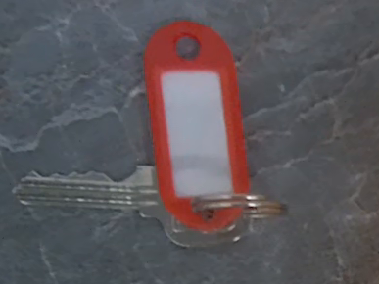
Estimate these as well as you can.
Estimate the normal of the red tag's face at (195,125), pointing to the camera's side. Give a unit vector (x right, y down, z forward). [-0.08, -0.27, -0.96]
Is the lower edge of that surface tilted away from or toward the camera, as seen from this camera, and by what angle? Toward the camera by 17°.
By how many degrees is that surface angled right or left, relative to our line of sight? Left by 4°.
